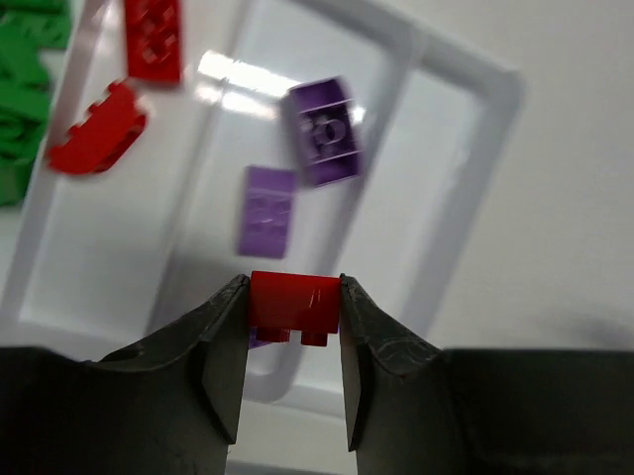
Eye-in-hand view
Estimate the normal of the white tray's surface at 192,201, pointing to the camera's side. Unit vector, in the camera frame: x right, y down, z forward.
x=0.24, y=0.19, z=-0.95
